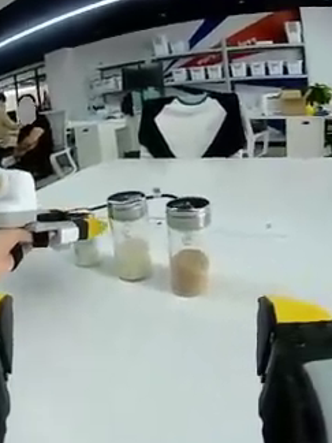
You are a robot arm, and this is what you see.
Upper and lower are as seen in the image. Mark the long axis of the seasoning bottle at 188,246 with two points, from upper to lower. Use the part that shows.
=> 187,197 and 189,296
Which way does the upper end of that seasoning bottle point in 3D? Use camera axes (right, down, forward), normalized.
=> (-0.06, -0.91, -0.42)
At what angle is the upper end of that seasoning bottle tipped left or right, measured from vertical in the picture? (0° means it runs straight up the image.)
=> left by 1 degree
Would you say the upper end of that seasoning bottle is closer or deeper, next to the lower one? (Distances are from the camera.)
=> closer
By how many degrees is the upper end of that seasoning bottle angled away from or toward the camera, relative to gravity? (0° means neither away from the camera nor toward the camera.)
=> 0 degrees
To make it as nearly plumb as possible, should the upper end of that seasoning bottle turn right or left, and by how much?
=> turn it left by 1 degree
